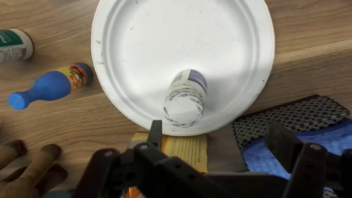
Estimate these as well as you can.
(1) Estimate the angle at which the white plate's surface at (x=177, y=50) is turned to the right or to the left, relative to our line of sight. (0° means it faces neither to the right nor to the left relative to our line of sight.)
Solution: 7° left
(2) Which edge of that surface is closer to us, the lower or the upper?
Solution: upper
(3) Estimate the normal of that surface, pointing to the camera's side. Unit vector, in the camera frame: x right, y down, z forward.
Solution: (-0.14, 0.37, -0.92)
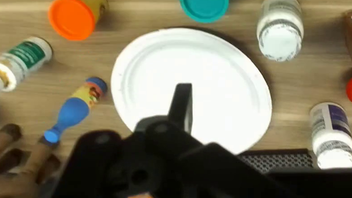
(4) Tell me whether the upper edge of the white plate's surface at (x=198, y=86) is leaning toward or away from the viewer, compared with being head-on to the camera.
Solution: toward
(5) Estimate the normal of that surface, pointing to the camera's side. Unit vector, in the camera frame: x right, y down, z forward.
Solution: (-0.26, 0.59, -0.77)
